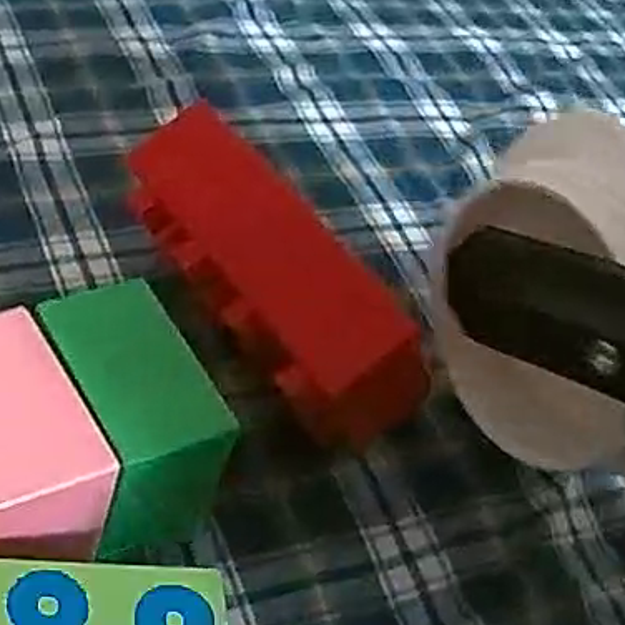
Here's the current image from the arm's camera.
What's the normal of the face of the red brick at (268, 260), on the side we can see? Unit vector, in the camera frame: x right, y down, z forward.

(-0.05, -0.50, -0.86)

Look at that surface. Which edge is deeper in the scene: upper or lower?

the upper edge

